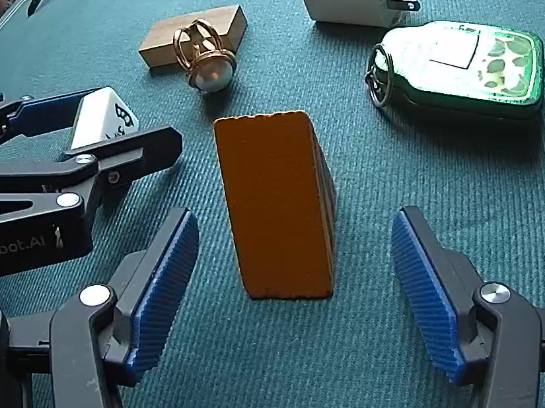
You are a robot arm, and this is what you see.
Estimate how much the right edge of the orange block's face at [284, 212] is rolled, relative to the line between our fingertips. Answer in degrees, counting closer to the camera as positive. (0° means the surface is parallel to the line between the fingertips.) 12
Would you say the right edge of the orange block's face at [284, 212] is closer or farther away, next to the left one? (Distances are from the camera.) closer
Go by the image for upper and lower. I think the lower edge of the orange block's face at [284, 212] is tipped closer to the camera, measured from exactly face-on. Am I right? no
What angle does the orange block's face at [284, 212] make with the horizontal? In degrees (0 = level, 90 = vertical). 45 deg
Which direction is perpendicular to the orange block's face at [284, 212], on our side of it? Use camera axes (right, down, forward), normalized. (-0.26, 0.29, -0.92)
